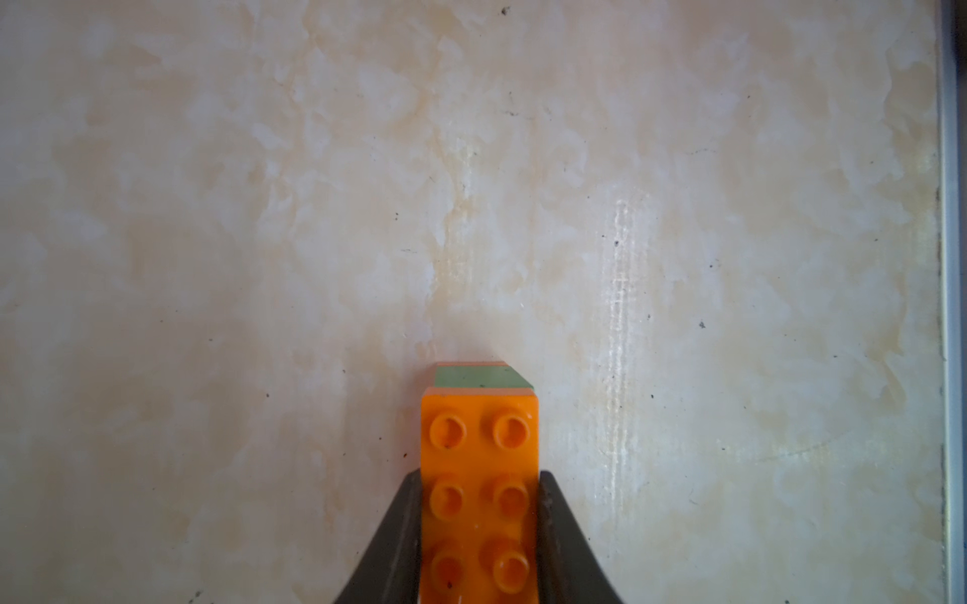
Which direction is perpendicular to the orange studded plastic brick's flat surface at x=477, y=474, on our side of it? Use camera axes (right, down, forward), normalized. x=0.00, y=-0.05, z=-1.00
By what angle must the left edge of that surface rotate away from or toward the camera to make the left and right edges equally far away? turn it 1 degree toward the camera
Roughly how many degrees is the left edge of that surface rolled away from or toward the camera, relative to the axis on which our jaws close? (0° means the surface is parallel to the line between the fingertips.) 1 degree away
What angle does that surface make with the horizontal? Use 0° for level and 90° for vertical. 5 degrees
